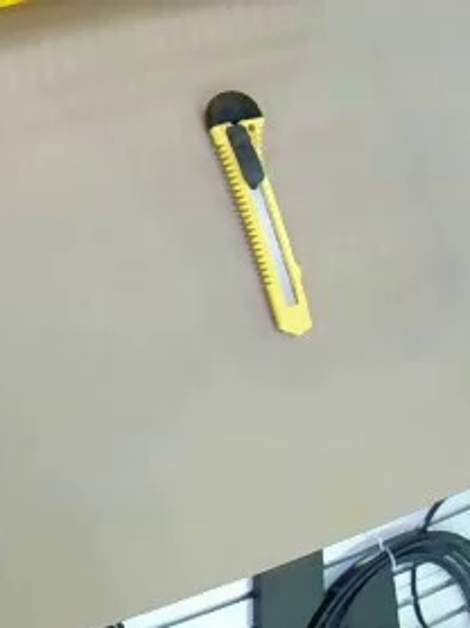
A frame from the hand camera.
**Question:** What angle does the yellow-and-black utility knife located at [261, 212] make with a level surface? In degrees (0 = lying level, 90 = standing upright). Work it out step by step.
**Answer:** Ends: upper [218, 93]; lower [296, 334]
Axis, lower to upper (right, down, forward): [-0.25, -0.97, -0.07]
Up: [0.40, -0.08, -0.92]
Result: 2 degrees.

